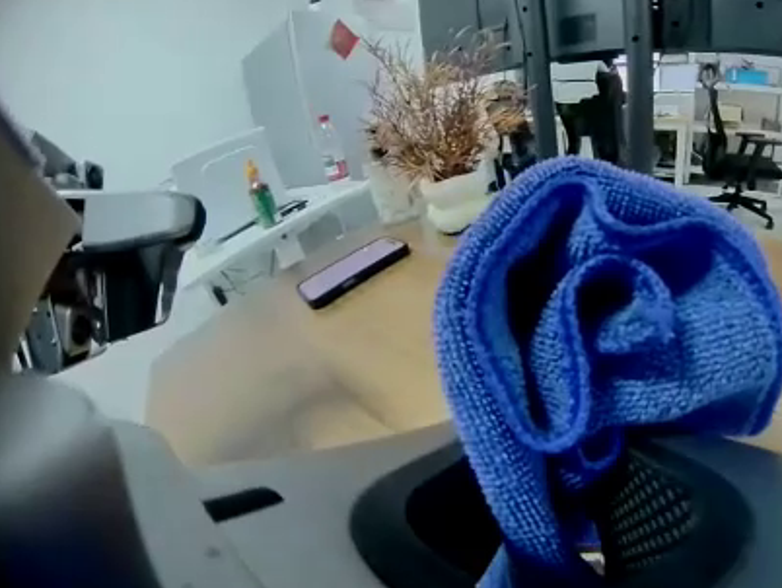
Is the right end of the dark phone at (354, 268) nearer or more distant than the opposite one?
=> More distant.
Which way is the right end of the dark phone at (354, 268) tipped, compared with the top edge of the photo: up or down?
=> Up.
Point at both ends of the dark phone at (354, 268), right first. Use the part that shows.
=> (404, 240) and (303, 299)
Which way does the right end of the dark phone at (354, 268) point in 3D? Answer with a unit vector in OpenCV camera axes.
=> (0.80, -0.53, 0.27)
